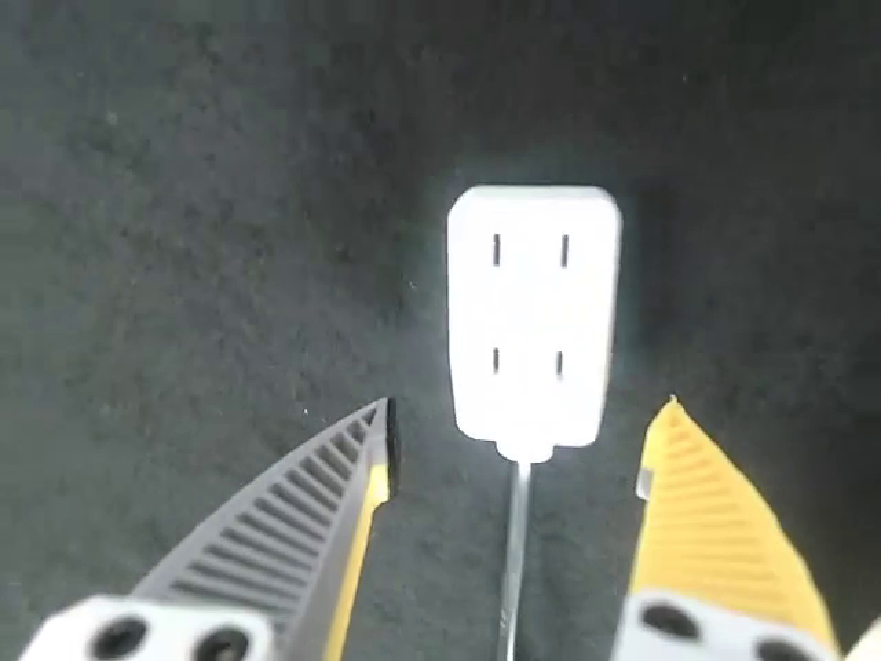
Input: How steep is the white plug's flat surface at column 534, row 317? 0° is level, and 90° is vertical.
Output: 2°.
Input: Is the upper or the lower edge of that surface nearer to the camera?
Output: Upper.
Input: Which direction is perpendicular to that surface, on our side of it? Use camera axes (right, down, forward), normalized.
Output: x=-0.15, y=0.34, z=-0.93
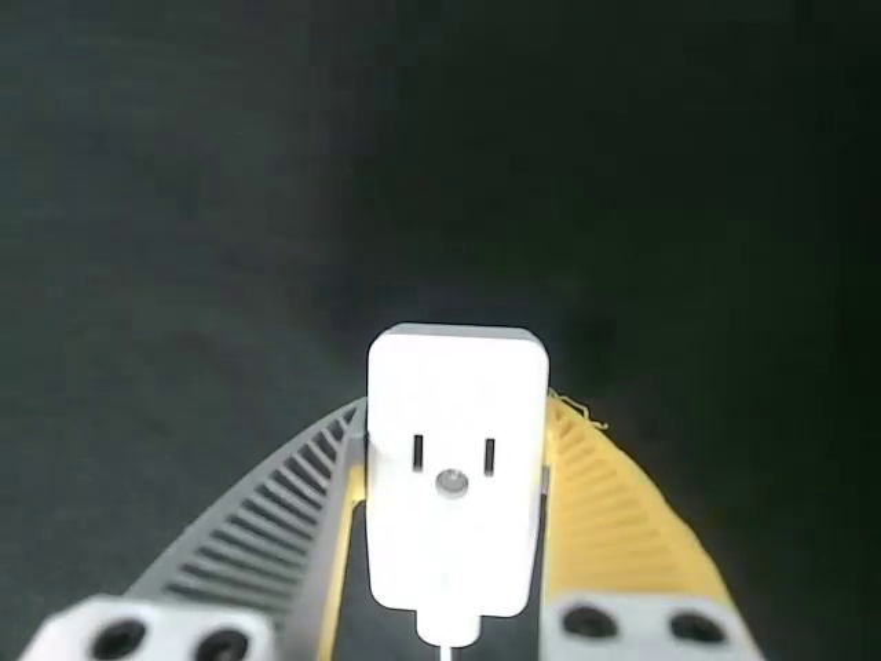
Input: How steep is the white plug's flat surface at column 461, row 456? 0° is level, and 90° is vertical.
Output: 8°.
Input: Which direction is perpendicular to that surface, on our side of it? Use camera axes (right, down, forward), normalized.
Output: x=-0.05, y=0.26, z=-0.97
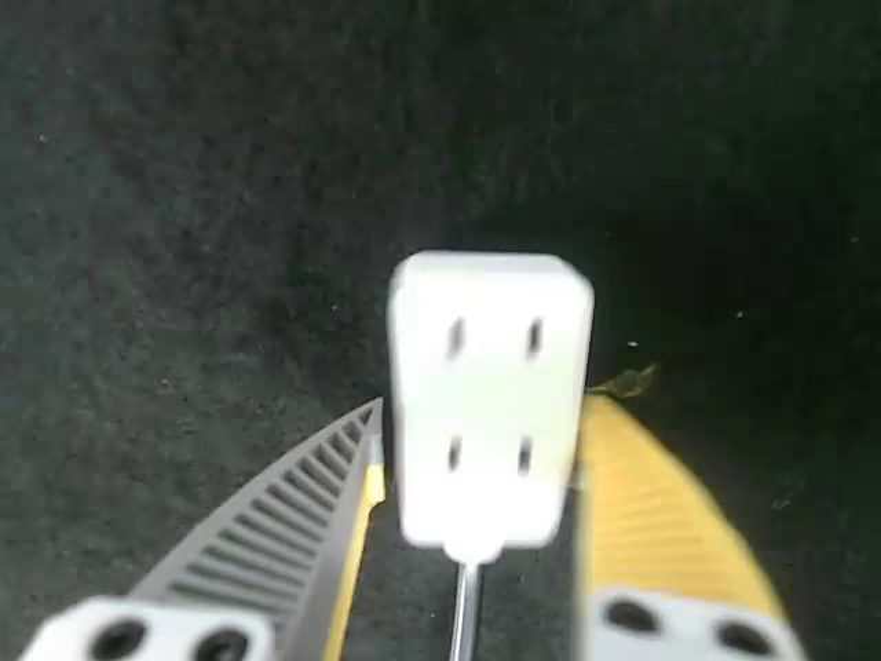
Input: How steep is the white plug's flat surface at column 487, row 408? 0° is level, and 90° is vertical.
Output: 3°.
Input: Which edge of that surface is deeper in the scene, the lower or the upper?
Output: Lower.
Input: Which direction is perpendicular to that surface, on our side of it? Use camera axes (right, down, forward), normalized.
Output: x=-0.01, y=0.35, z=-0.94
